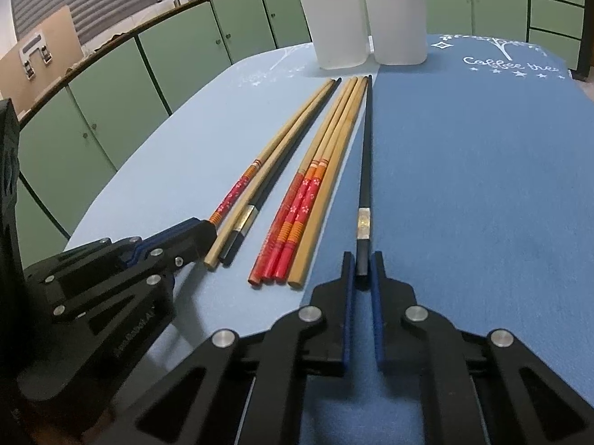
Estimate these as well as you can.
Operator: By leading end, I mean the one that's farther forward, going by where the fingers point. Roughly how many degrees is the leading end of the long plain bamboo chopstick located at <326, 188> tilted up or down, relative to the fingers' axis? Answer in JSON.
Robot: {"direction": "up", "degrees": 32}
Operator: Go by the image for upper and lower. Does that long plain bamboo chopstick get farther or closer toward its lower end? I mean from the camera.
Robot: Closer
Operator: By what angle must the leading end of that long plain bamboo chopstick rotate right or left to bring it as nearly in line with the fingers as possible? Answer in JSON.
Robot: {"turn": "left", "degrees": 10}
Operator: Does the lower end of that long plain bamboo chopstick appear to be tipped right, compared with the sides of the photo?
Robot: No
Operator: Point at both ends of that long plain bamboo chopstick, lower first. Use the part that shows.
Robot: <294, 287> and <362, 90>
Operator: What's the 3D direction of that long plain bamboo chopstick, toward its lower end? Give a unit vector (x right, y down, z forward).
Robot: (-0.30, 0.78, -0.55)
